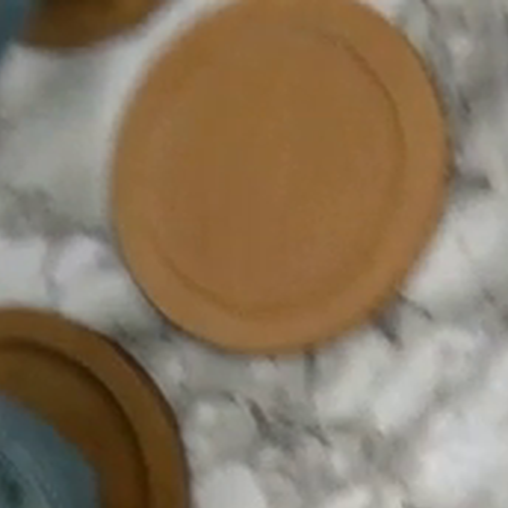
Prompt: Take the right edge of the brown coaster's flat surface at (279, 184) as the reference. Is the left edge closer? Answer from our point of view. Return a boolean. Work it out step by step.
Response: Normal (right, down, forward): (-0.27, -0.17, -0.95)
Result: false

